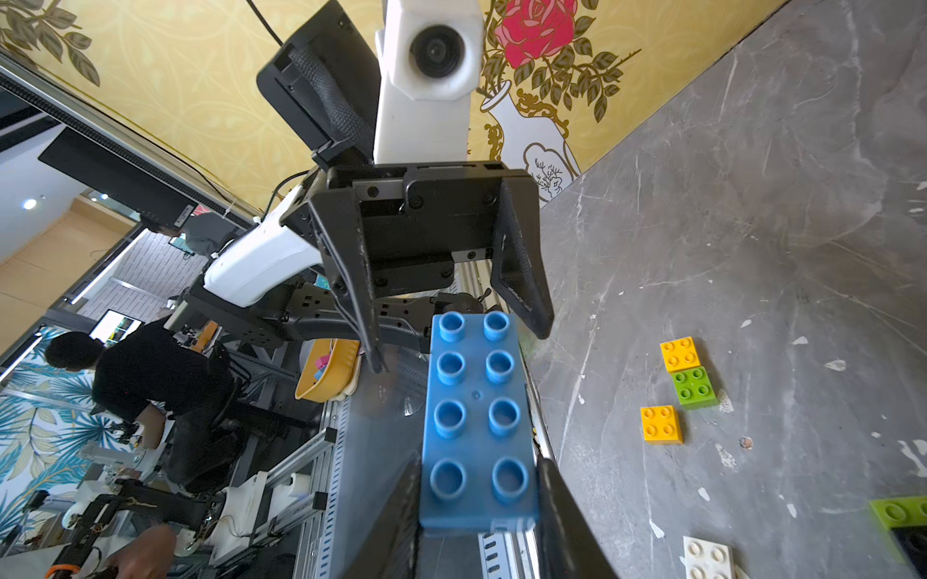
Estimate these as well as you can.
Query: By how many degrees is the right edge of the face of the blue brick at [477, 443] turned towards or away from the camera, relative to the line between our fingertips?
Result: 0 deg
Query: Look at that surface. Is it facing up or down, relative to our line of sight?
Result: up
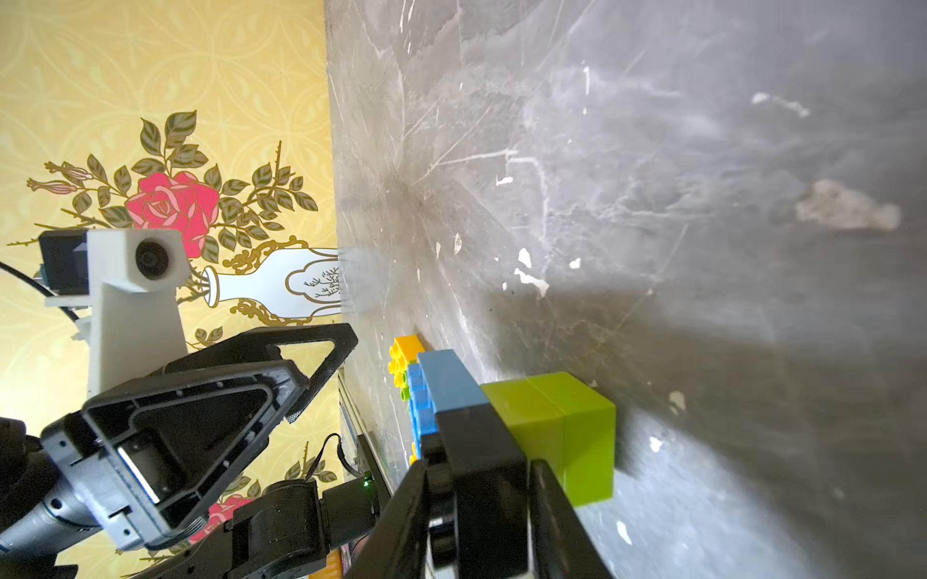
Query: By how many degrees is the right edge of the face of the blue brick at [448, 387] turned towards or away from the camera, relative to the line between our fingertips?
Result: 3 deg towards
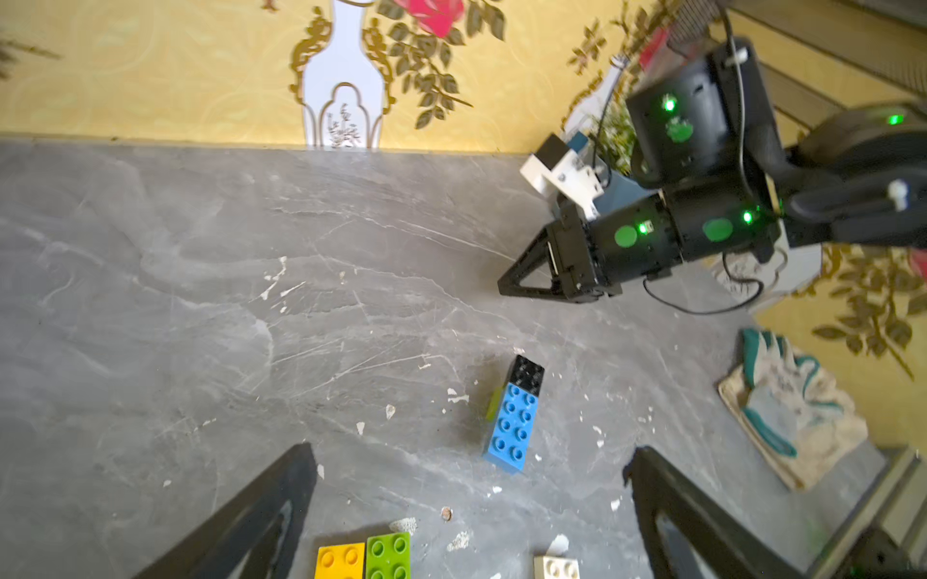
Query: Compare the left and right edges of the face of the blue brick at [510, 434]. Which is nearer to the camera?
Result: left
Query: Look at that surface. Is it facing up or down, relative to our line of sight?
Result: up
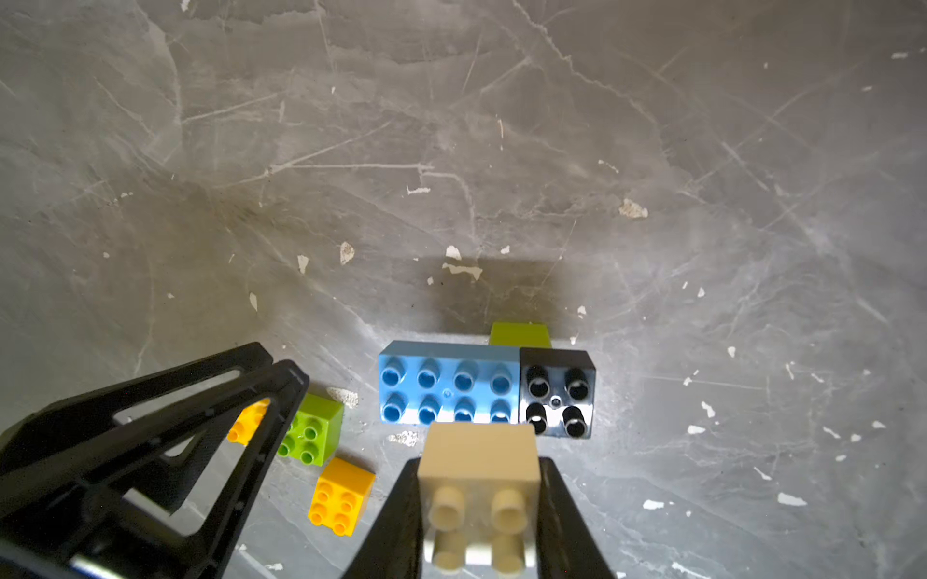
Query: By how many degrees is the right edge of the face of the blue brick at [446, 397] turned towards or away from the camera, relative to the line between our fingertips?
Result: 4 deg towards
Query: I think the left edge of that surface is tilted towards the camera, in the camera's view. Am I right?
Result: no
